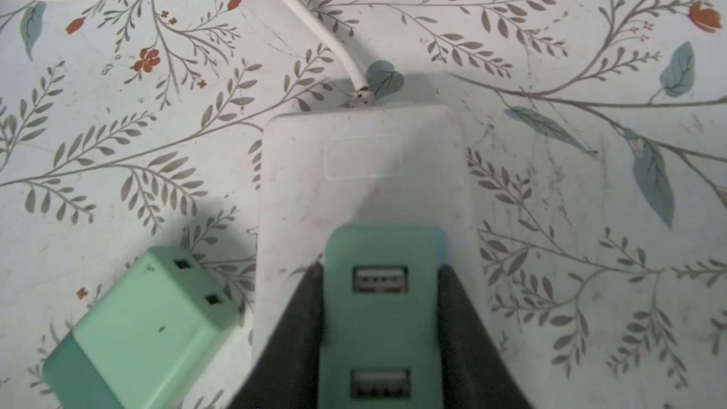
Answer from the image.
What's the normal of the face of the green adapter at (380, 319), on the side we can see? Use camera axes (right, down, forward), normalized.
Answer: [-0.08, -0.04, -1.00]
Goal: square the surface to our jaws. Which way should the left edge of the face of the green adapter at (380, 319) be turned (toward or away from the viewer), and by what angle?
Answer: turn it toward the viewer by 2 degrees
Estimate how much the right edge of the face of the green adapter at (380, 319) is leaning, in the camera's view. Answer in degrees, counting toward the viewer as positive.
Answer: 2
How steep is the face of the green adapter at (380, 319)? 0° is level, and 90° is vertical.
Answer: 2 degrees
